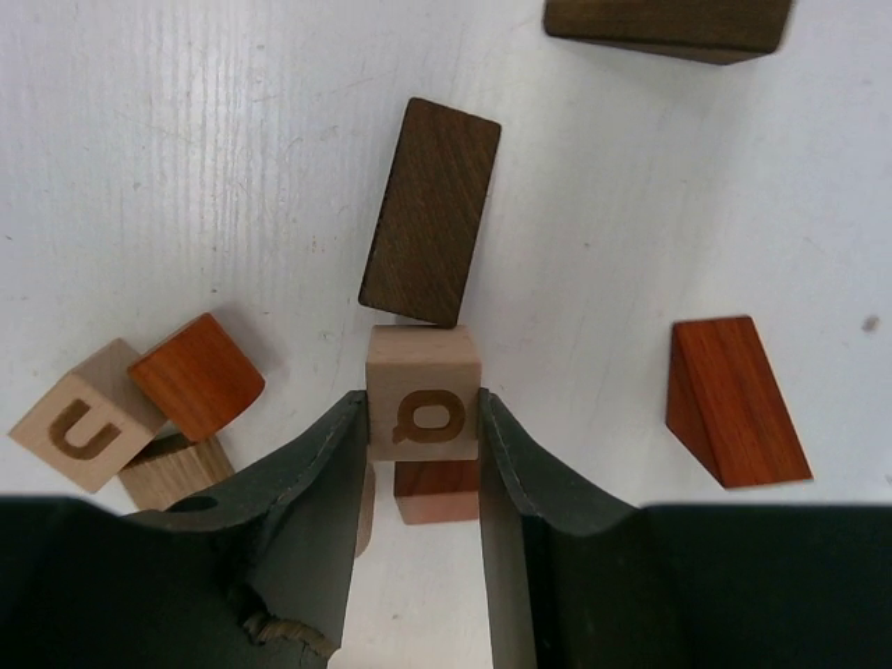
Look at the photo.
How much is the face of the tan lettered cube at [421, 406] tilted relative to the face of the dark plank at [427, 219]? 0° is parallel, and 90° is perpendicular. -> 19°
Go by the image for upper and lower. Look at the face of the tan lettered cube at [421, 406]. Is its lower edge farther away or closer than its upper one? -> farther away
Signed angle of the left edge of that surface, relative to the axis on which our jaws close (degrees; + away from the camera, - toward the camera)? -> -5
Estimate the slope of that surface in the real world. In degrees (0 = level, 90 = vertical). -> 2°
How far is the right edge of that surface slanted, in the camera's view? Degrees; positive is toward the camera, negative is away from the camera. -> -2
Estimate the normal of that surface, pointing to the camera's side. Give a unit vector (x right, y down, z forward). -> [0.08, 0.29, -0.96]
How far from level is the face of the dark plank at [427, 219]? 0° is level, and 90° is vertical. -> 22°
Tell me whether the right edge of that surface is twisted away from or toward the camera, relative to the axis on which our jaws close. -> away
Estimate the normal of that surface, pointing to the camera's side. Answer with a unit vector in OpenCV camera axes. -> [0.15, -0.04, -0.99]
